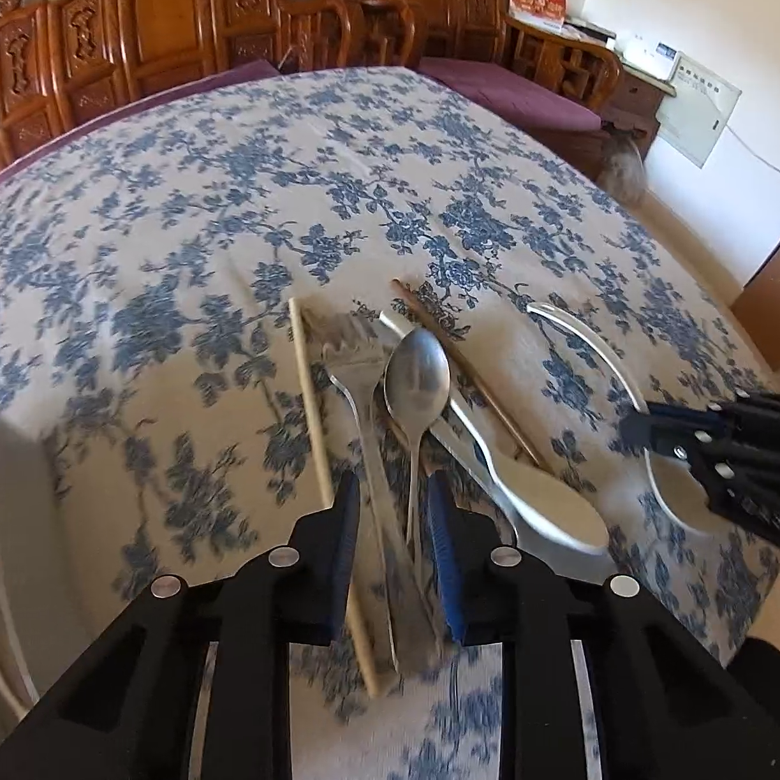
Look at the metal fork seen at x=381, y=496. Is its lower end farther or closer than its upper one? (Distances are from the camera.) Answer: Closer
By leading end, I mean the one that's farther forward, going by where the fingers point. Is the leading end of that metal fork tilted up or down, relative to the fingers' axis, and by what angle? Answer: Up by 47°
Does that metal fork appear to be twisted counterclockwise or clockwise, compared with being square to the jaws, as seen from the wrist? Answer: Counterclockwise
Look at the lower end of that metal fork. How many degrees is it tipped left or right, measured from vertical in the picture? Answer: Right by 12°
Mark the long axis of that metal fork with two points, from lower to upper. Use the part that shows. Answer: x=421, y=672 and x=346, y=316
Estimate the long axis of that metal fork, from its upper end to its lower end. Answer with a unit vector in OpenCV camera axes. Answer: [0.20, 0.87, -0.45]
